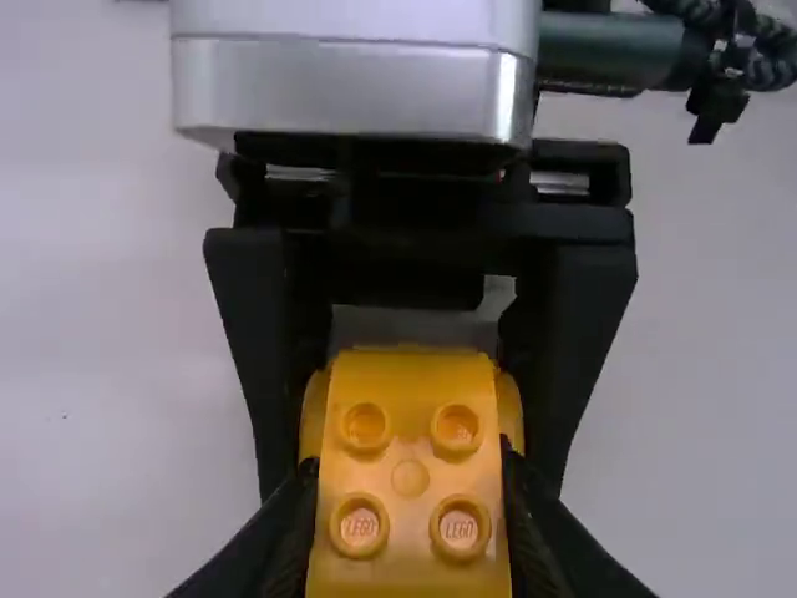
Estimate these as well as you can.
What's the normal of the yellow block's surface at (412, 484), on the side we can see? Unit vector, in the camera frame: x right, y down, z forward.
x=0.03, y=-0.50, z=-0.86
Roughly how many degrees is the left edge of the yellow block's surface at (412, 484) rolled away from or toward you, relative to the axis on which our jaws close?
3 deg toward.
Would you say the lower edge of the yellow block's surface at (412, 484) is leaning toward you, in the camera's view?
Yes.
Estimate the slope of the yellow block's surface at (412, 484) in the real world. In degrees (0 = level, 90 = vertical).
7 deg.
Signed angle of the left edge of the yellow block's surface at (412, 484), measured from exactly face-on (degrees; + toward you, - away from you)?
3
